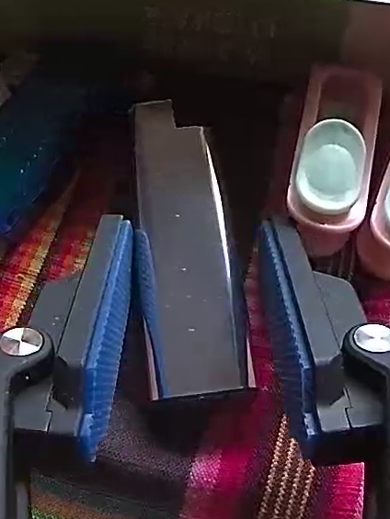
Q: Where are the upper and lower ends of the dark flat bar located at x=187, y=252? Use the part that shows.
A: x=172, y=100 and x=204, y=402
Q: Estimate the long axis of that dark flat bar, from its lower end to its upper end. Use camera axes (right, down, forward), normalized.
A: (-0.10, -0.92, 0.39)
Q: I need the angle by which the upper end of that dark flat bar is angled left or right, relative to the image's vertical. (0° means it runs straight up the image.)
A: Left by 6°
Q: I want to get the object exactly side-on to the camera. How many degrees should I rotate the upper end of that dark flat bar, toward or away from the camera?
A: Turn it toward the camera by 26°
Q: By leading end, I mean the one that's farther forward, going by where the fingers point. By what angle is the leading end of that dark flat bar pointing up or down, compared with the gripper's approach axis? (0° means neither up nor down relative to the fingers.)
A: Up by 35°
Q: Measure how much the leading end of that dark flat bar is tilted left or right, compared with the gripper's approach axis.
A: Left by 7°
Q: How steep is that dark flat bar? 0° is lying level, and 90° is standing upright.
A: 1°
